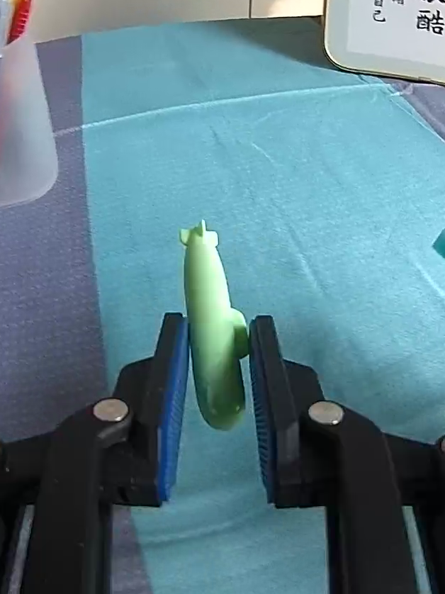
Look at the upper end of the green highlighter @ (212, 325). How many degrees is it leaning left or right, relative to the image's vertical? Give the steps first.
Ends: upper (198, 221); lower (227, 429)
Result: 8 deg left

